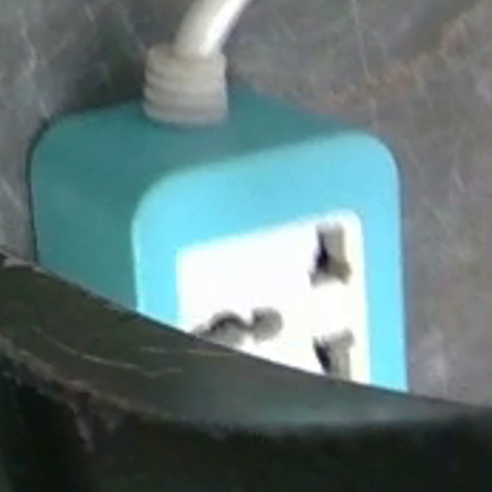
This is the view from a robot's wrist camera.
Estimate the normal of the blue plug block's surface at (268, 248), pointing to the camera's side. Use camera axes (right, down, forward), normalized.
x=0.59, y=0.33, z=-0.73
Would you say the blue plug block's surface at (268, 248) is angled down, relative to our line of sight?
Yes.
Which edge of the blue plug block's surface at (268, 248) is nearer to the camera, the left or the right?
The left edge.
